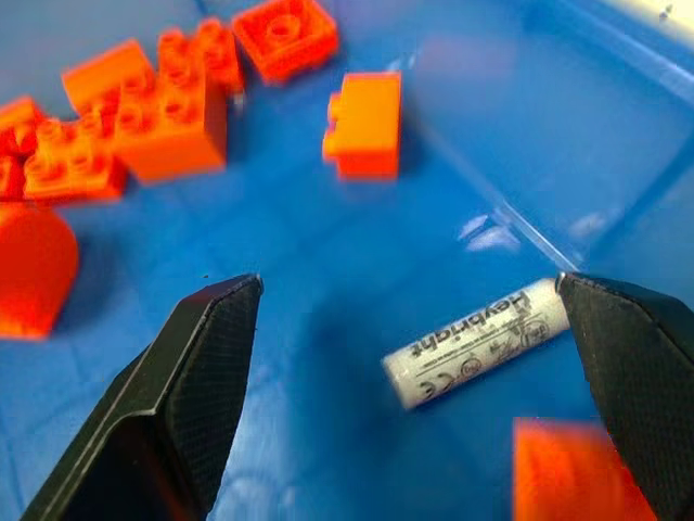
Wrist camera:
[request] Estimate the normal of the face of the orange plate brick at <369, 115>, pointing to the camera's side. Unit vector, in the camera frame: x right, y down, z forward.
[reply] (-0.06, -0.40, -0.91)
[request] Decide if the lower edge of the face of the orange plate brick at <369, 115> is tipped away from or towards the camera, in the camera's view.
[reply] Towards the camera.
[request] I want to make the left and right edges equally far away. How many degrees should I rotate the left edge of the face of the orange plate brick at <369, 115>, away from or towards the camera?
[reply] Turn it 2 deg towards the camera.
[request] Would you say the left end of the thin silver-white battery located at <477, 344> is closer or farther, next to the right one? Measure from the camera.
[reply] Closer.
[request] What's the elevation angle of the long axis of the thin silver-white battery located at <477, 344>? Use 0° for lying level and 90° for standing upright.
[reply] 2 deg.
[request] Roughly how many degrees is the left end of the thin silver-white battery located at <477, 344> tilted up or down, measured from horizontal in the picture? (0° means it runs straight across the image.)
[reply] 27 deg down.
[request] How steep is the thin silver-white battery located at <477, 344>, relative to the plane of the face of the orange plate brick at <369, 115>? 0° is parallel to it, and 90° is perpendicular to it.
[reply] 1 deg.
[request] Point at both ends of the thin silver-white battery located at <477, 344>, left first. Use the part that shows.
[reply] <393, 386> and <566, 299>
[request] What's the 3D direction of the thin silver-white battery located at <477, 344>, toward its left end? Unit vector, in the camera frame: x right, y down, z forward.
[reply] (-0.90, 0.40, -0.14)
